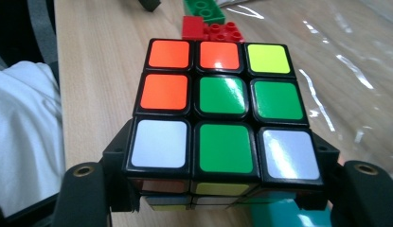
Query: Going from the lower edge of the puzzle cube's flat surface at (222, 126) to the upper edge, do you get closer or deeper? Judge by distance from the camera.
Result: deeper
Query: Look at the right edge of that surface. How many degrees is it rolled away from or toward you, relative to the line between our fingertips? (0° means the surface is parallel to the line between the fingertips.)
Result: 0°
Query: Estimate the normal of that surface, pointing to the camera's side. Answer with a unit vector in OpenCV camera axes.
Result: [0.03, -0.50, -0.87]
